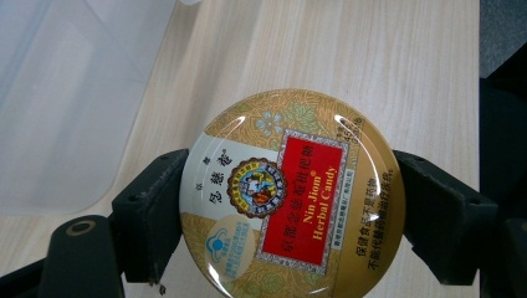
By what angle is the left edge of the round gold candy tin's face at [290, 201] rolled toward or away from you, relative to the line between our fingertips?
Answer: away by 1°
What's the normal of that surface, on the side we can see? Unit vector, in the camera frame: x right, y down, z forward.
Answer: [-0.02, -0.13, -0.99]
